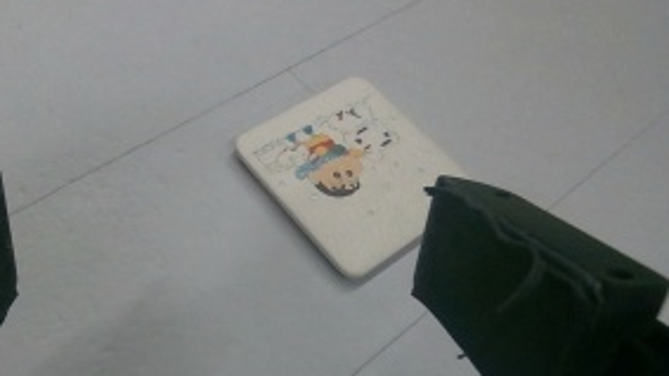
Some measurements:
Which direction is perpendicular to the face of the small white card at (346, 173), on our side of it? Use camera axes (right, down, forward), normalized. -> (0.29, -0.54, -0.79)
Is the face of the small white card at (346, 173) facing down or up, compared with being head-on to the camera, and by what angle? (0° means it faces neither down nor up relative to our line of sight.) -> up by 36°
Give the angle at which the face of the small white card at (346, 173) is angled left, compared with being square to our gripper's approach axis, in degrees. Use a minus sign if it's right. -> -4
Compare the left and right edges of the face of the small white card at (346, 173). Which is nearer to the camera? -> left
